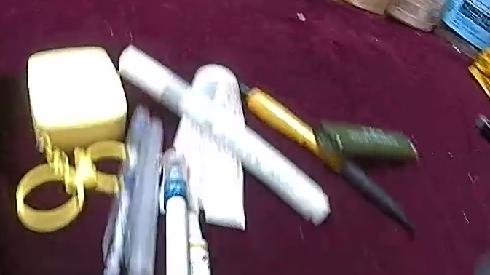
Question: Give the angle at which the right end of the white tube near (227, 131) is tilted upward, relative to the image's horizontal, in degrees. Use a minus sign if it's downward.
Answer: -38

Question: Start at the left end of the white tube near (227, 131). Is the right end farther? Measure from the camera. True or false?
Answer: False.

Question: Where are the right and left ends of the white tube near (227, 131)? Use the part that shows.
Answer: (326, 216) and (120, 55)

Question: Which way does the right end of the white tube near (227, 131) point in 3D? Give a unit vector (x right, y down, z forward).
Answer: x=0.76, y=0.63, z=-0.17

